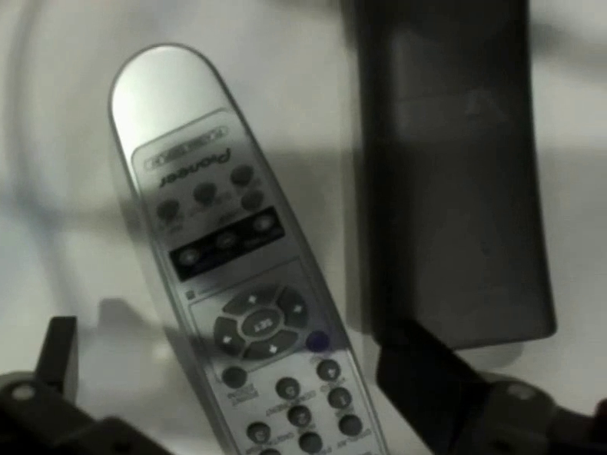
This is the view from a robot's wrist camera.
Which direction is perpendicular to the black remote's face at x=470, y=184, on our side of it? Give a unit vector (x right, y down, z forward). x=0.27, y=0.00, z=-0.96
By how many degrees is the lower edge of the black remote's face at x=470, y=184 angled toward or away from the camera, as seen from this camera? Toward by 4°.
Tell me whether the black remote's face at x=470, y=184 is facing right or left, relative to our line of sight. Right.
